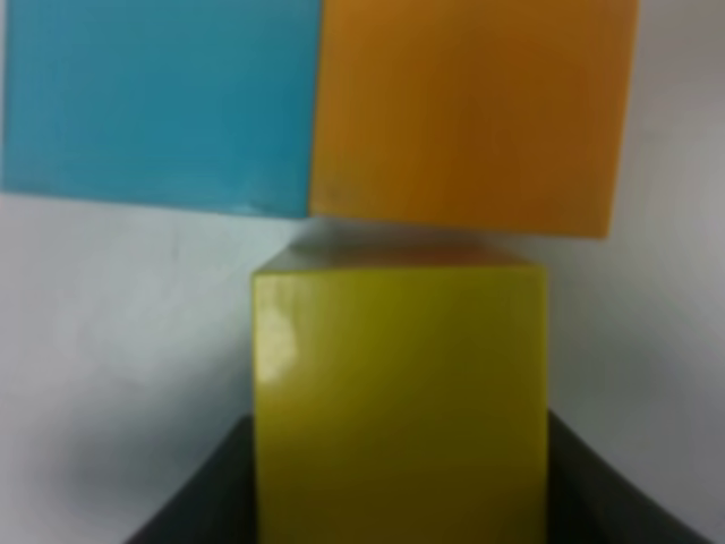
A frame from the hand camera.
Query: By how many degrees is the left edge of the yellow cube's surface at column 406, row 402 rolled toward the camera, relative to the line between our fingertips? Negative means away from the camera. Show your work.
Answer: Normal (right, down, forward): [0.02, 0.14, -0.99]
Line between the fingertips: [1.00, -0.01, 0.00]
Result: 1
